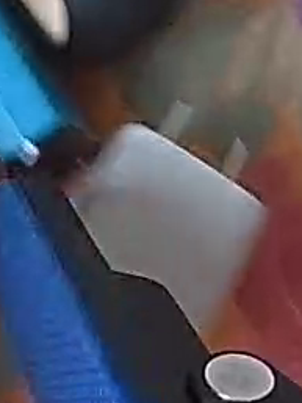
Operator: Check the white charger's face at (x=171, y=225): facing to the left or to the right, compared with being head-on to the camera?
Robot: right
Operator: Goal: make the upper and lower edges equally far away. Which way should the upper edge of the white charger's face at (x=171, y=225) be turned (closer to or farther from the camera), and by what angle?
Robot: turn it 21 degrees closer to the camera
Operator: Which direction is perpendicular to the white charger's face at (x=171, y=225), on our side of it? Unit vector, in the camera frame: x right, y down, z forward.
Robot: [0.39, -0.34, -0.85]
